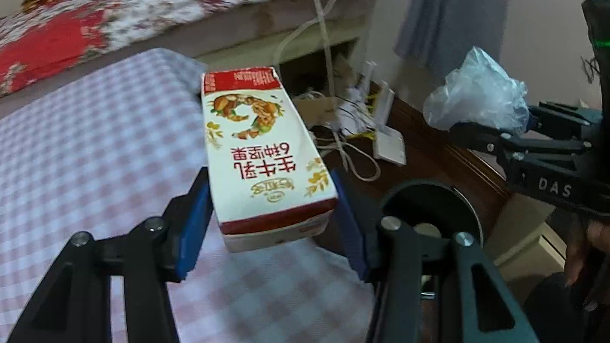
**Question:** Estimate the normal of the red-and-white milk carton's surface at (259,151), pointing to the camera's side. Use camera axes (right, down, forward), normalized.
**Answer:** (0.13, -0.53, -0.84)

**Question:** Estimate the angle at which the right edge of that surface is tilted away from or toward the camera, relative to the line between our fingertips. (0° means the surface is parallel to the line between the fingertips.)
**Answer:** 1 degree away

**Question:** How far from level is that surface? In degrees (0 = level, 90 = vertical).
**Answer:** 6 degrees

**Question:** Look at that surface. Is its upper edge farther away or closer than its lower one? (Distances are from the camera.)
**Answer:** farther away

